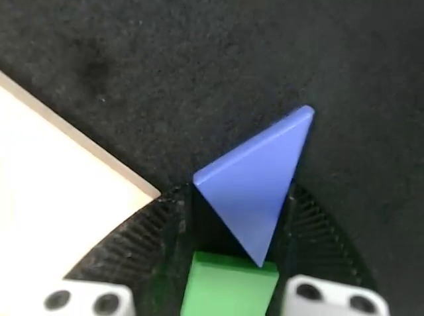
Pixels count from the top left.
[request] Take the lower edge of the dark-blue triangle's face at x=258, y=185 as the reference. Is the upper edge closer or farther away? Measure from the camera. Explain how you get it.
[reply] Normal (right, down, forward): [0.05, 0.36, -0.93]
Result: closer
